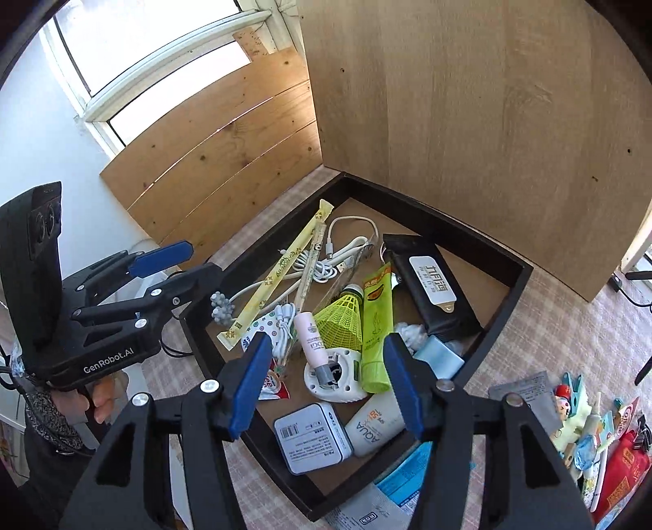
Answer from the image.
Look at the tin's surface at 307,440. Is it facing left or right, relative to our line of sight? Left.
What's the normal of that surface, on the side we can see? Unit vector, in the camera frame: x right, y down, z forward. (-0.53, -0.38, -0.76)
